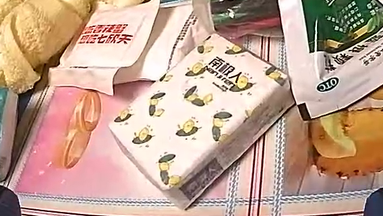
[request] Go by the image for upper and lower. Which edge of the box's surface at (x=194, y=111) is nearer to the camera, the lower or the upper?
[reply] lower
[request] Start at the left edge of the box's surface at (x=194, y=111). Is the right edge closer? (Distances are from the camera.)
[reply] yes
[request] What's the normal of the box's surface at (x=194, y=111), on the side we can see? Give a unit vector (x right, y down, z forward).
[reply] x=-0.37, y=-0.57, z=-0.73
